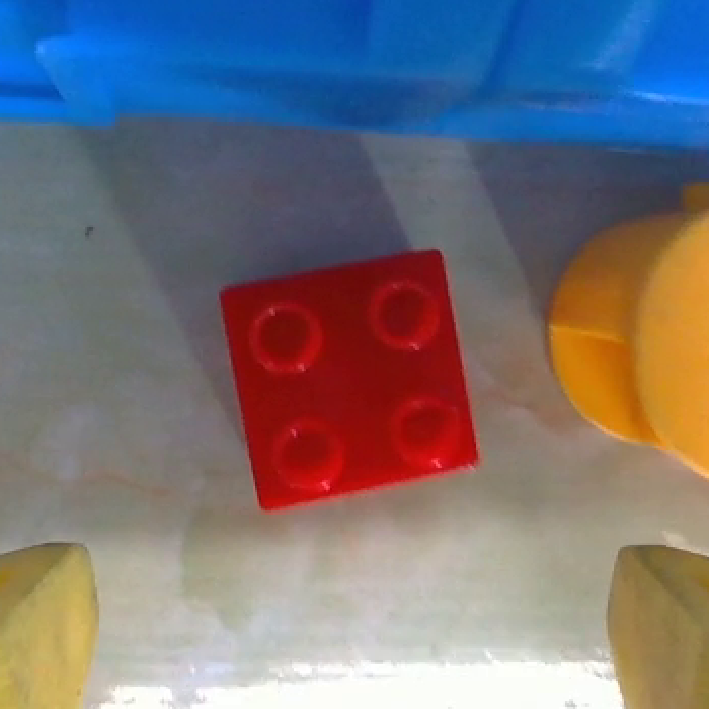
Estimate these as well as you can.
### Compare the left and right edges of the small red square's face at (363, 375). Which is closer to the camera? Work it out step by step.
Normal (right, down, forward): (0.15, 0.06, -0.99)
Result: left

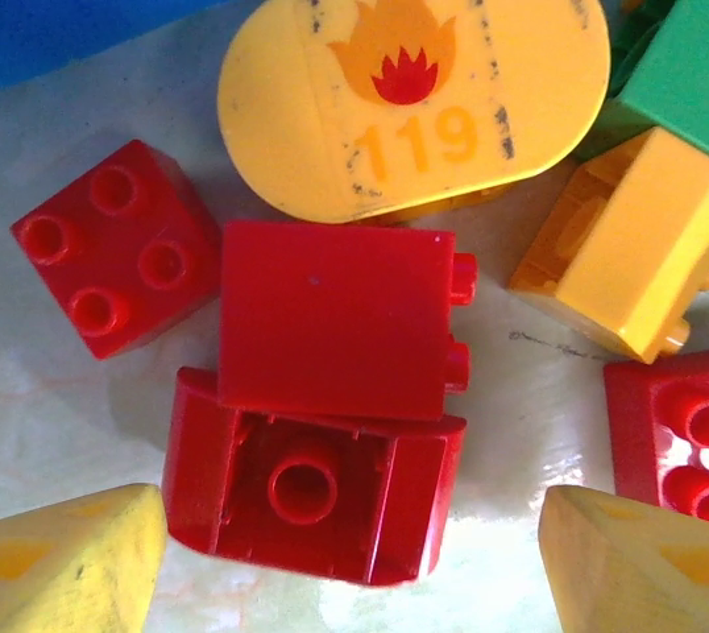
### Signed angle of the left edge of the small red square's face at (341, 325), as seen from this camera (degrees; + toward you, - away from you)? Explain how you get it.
Normal (right, down, forward): (-0.04, 0.08, -1.00)
Result: -3

